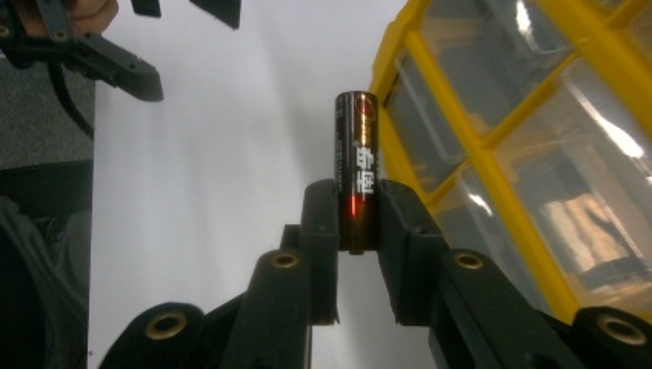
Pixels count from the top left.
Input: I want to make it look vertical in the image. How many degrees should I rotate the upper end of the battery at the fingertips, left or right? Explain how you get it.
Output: Ends: upper (358, 91); lower (358, 253)
Result: 0 deg
